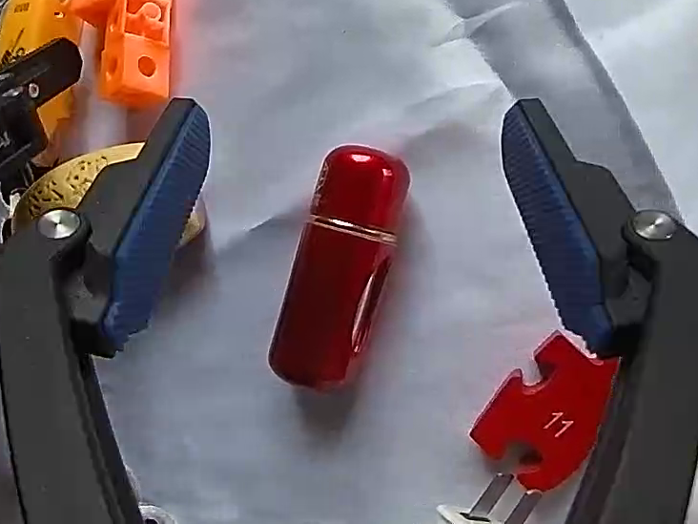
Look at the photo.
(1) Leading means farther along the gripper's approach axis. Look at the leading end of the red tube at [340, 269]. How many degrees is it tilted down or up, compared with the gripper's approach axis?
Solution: up by 50°
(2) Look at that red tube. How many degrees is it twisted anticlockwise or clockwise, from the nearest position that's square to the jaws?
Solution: clockwise by 18°
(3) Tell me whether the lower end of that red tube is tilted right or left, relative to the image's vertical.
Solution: left
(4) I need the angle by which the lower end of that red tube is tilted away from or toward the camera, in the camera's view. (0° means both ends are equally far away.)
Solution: away from the camera by 6°
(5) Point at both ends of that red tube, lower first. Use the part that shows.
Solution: [307, 388] and [371, 148]
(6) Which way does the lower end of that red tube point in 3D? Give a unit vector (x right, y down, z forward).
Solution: x=-0.24, y=0.97, z=0.09
